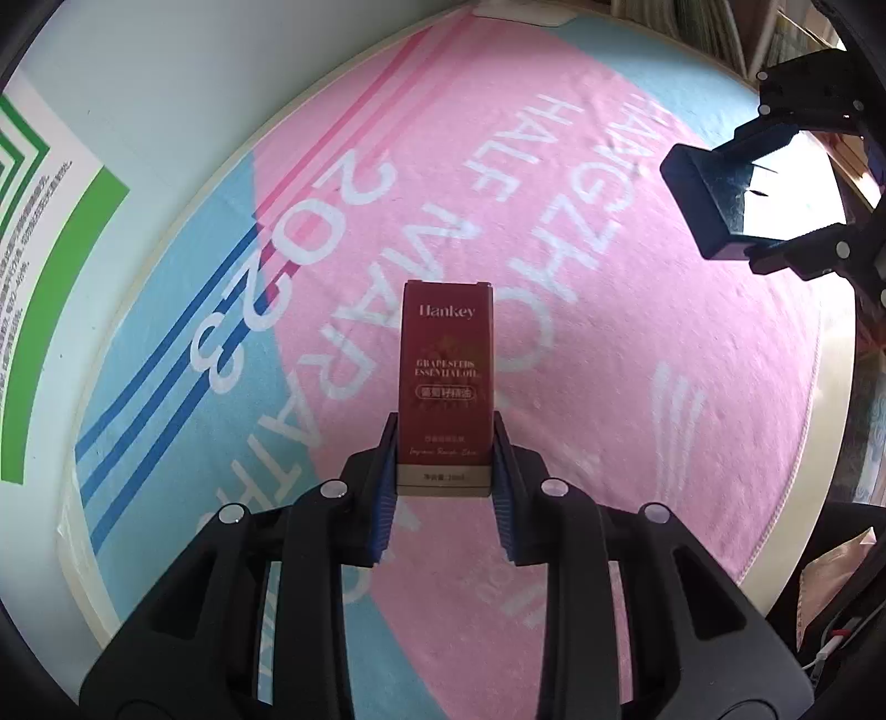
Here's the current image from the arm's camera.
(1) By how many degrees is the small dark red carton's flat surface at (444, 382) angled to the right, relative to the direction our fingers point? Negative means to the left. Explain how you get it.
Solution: Normal (right, down, forward): [0.01, -0.17, -0.99]
Fingers: [-0.01, -0.30, 0.95]
Result: 0
